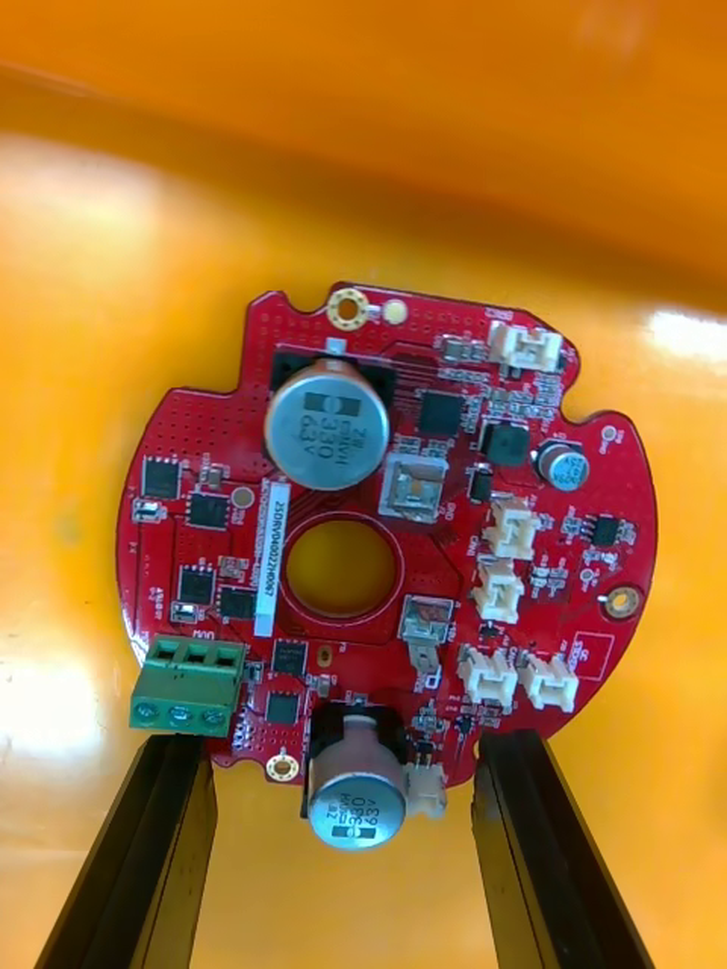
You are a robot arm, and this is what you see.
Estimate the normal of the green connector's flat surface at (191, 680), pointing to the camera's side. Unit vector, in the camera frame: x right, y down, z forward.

(0.18, -0.84, -0.50)

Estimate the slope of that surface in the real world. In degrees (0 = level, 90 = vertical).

78 degrees

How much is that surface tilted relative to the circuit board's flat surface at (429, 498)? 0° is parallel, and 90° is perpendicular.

77 degrees

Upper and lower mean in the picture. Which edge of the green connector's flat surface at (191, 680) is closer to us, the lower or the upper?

lower

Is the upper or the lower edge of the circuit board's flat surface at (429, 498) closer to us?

upper

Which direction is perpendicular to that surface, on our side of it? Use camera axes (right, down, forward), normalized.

(0.06, 0.32, -0.95)

